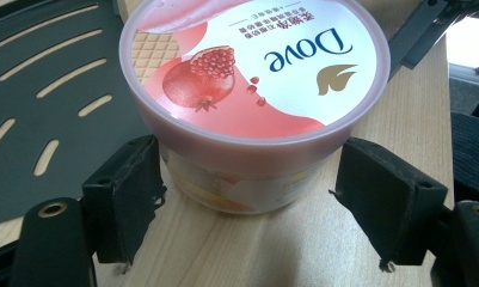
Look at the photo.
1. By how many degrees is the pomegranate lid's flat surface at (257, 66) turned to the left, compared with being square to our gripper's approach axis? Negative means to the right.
0
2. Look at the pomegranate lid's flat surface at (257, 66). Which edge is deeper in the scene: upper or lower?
the upper edge
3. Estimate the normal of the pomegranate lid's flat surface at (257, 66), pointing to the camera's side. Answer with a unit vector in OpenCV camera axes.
(0.05, -0.46, -0.89)
